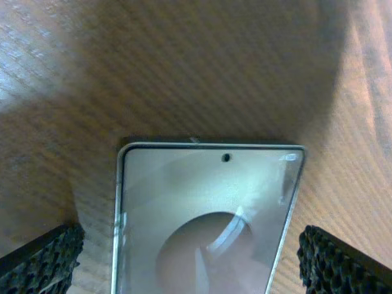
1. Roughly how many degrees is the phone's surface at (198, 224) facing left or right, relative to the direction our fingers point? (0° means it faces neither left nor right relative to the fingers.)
21 degrees right
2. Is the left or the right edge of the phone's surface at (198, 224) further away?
right
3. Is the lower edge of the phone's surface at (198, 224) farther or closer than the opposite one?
farther
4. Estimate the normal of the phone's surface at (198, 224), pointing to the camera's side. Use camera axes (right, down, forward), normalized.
x=0.37, y=0.32, z=-0.87
